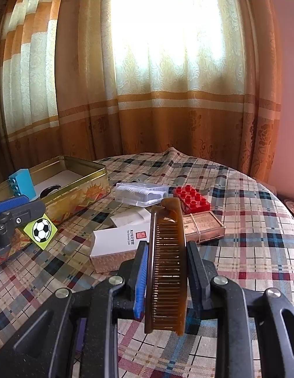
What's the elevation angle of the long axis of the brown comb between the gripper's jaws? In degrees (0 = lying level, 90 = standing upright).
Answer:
14 degrees
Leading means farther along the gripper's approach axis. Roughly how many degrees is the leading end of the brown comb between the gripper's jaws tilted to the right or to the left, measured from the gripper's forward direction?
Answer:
1 degree right
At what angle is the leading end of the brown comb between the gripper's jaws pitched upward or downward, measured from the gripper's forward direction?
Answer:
30 degrees up
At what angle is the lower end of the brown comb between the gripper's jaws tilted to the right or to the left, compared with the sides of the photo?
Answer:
1 degree left
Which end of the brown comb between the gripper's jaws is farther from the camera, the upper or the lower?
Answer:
upper
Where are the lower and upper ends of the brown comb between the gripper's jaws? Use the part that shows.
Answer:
(165,335) and (167,197)
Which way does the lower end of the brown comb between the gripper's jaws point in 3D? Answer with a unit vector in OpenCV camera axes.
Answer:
x=-0.09, y=0.66, z=-0.75
